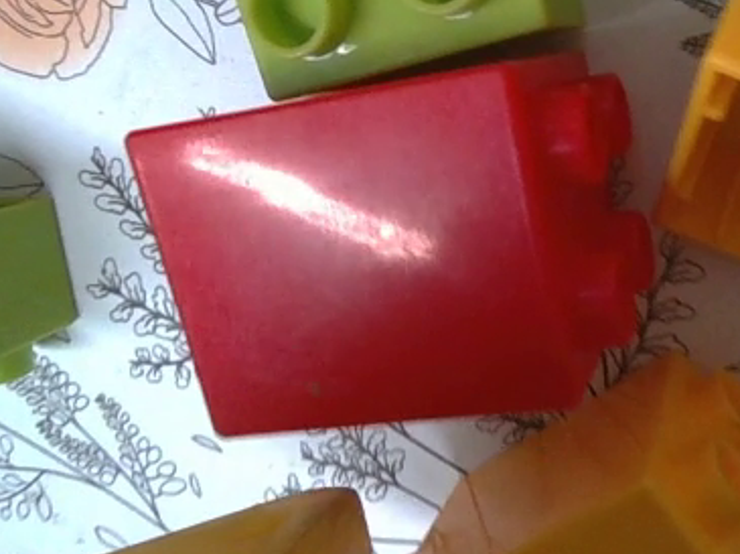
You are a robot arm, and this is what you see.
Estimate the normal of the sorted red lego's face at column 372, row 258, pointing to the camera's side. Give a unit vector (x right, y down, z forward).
[-0.43, 0.30, -0.85]
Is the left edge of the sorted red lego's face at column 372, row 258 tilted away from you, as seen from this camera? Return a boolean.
true
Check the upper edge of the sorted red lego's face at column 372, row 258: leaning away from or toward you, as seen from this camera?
toward me
